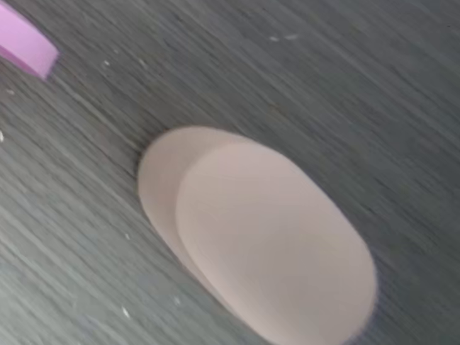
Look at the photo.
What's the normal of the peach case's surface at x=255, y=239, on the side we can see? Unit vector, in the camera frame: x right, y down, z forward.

(0.57, 0.30, -0.76)

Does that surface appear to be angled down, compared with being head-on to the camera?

yes

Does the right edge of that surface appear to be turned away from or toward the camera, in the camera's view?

away from the camera

